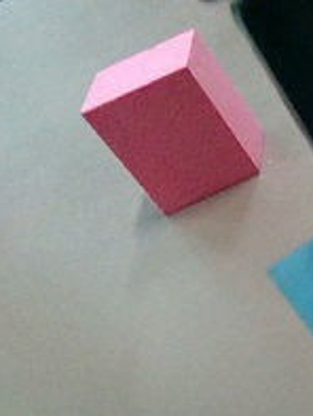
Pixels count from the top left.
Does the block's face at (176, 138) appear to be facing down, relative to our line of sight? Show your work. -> Normal (right, down, forward): (-0.16, 0.41, -0.90)
Result: Yep
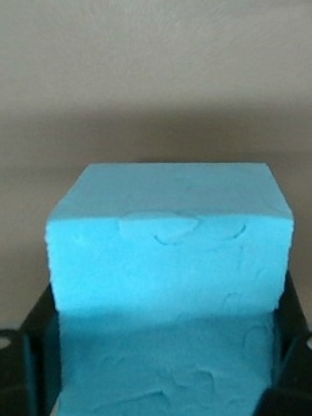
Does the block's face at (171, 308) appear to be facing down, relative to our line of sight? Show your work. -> Normal (right, down, forward): (0.00, 0.39, -0.92)
Result: Yep
